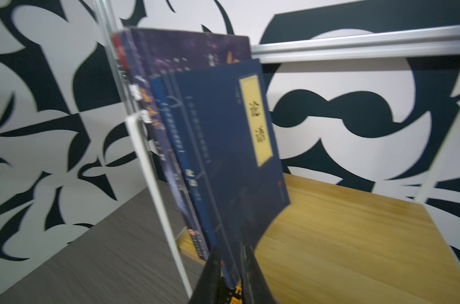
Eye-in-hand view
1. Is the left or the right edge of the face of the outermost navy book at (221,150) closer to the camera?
The left edge
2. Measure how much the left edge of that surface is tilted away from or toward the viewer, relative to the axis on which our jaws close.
46° toward the viewer
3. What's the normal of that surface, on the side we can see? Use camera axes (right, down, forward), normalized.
[0.72, 0.02, -0.70]
